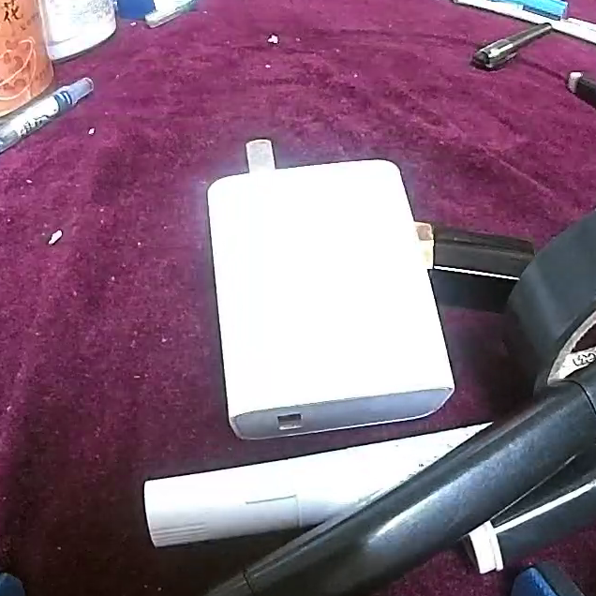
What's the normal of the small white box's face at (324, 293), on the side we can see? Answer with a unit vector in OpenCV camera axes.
(0.03, -0.43, -0.90)
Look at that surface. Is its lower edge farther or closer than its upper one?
closer
